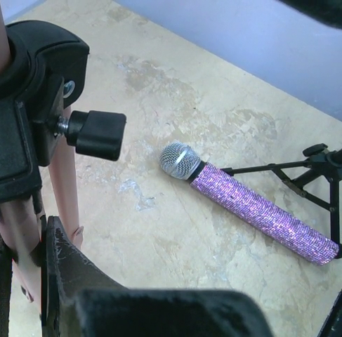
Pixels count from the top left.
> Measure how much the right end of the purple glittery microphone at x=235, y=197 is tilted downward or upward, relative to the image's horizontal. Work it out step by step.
Ends: right x=331, y=260; left x=163, y=149
Result: down by 33 degrees
